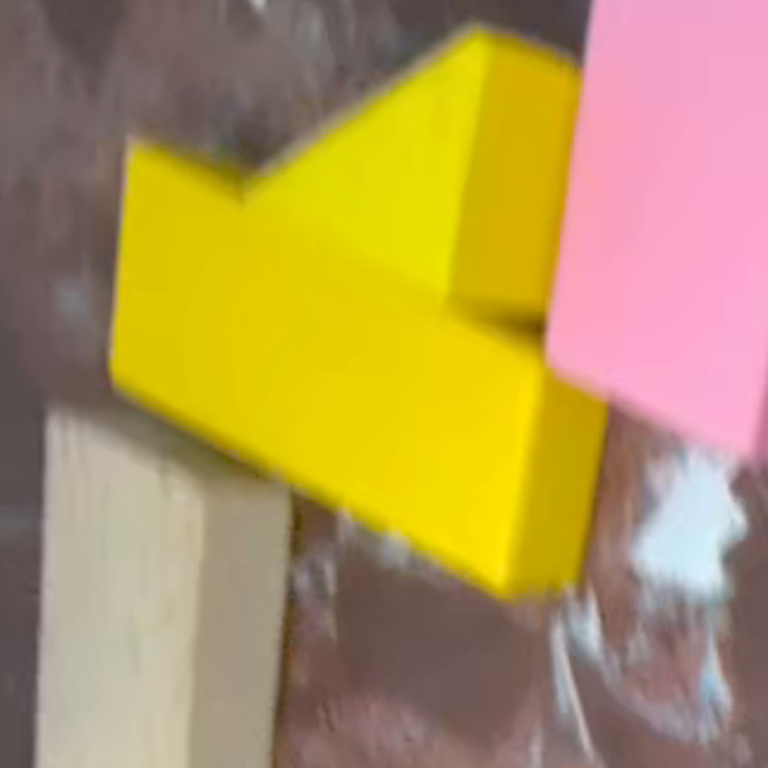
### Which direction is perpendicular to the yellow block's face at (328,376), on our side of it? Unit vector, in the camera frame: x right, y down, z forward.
(-0.70, 0.03, -0.71)

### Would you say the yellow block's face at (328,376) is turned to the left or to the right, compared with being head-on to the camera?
to the left

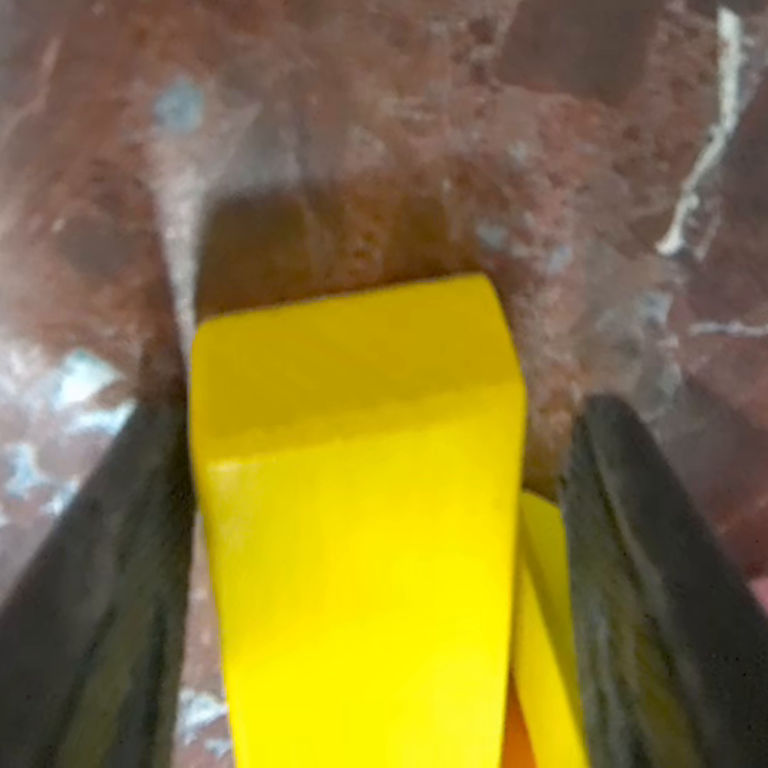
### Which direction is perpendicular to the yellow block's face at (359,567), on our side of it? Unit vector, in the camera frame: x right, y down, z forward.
(0.20, 0.74, -0.65)

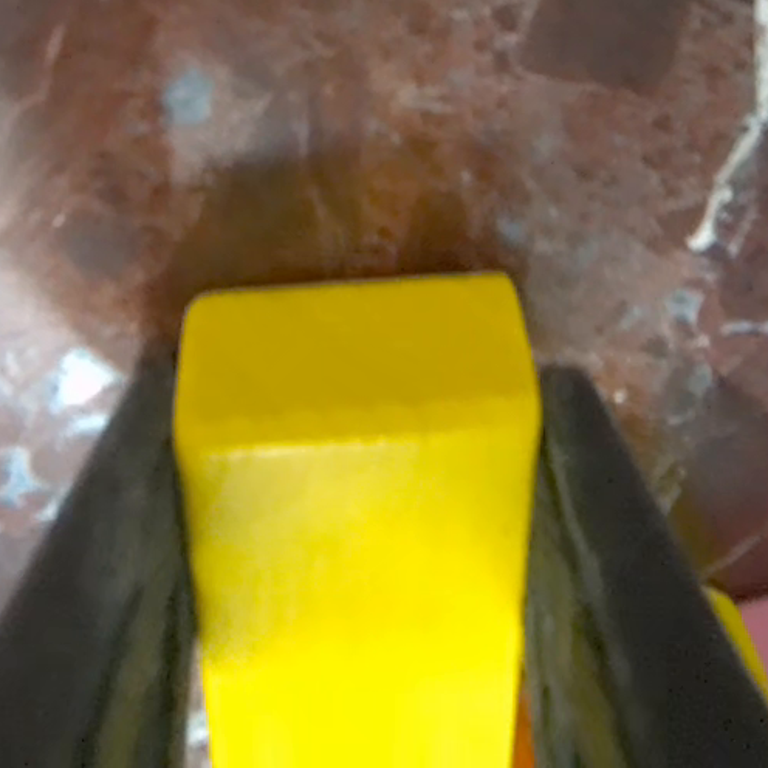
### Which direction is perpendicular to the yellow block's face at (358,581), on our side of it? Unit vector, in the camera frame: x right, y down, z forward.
(0.10, 0.73, -0.68)

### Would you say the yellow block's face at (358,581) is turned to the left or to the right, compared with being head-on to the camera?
to the right

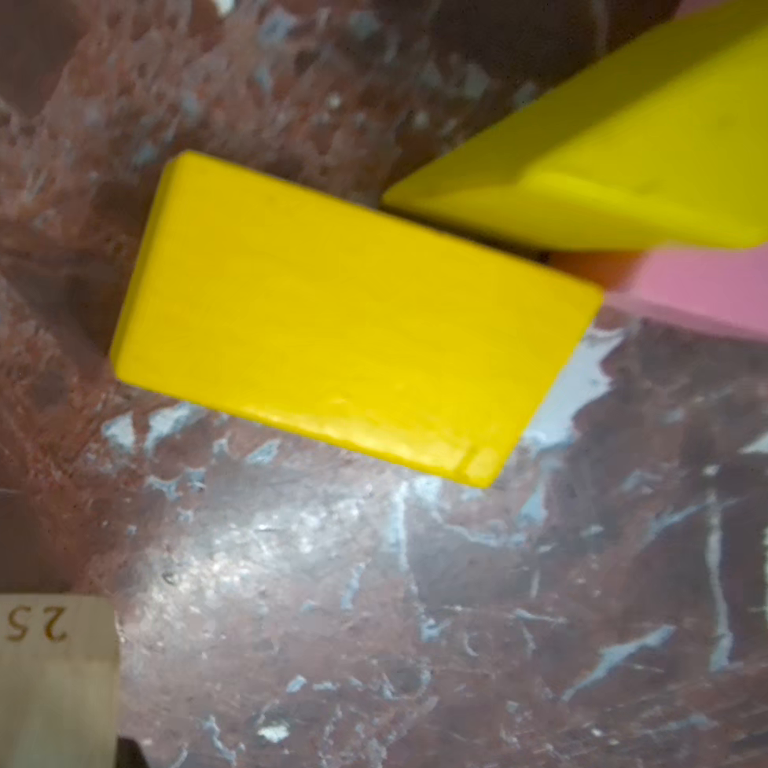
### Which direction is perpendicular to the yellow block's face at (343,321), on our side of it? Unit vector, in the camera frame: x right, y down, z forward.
(0.48, 0.27, -0.83)

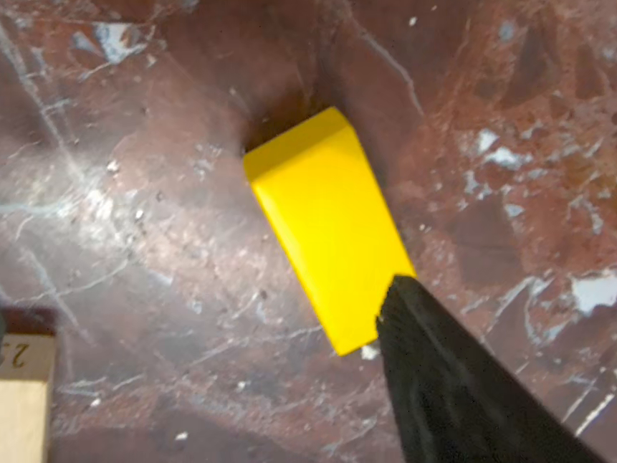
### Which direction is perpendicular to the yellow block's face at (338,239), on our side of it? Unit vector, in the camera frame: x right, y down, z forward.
(0.28, 0.56, -0.78)

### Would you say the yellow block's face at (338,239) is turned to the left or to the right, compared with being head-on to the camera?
to the right

